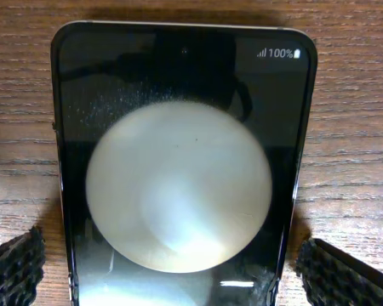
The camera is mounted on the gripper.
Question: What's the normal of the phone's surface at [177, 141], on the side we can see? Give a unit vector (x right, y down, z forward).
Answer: [0.06, 0.26, -0.96]

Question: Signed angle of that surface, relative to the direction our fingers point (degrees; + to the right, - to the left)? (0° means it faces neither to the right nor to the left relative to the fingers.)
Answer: 1

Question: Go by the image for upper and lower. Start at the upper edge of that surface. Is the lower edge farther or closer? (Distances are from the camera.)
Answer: farther

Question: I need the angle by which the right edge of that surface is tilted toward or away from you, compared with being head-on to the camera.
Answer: 0°

